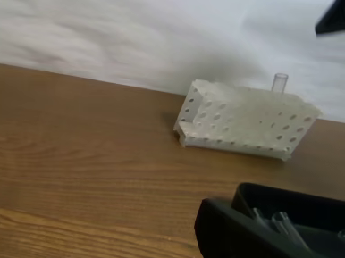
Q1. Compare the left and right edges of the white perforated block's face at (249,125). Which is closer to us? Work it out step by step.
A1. Normal (right, down, forward): x=0.25, y=0.51, z=-0.82
Result: The left edge

